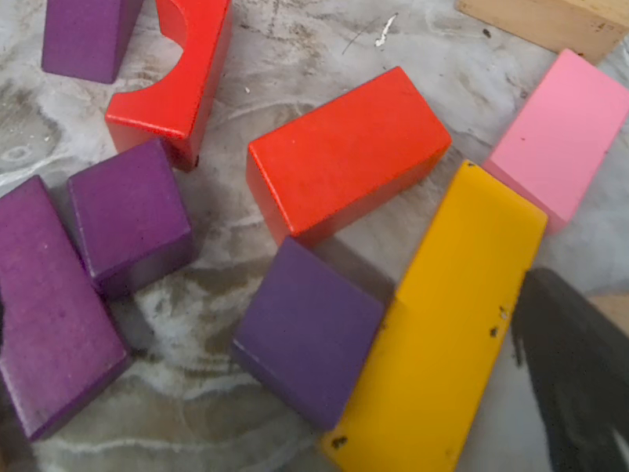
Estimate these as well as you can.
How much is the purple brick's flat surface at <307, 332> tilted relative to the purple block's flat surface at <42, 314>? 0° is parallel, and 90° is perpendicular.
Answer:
2 degrees
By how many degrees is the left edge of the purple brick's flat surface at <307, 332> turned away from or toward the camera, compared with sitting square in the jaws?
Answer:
2 degrees toward the camera
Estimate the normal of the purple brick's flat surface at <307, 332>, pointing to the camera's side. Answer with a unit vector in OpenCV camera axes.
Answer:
x=0.11, y=-0.27, z=-0.96
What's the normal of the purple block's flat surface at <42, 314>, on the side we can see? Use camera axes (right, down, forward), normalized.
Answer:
x=0.08, y=-0.25, z=-0.97
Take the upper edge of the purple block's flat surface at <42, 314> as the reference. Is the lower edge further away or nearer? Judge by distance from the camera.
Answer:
Nearer
